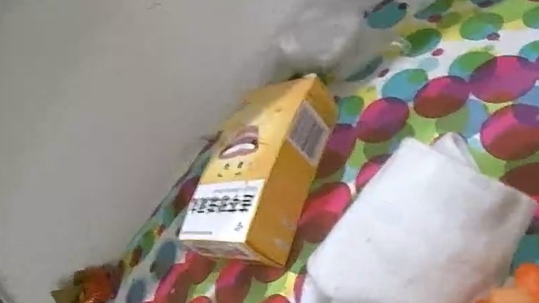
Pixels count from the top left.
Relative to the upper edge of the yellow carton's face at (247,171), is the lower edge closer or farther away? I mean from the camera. Closer.
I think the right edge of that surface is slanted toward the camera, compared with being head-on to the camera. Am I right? Yep.
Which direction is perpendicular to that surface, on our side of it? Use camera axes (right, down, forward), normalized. [-0.57, -0.56, -0.60]
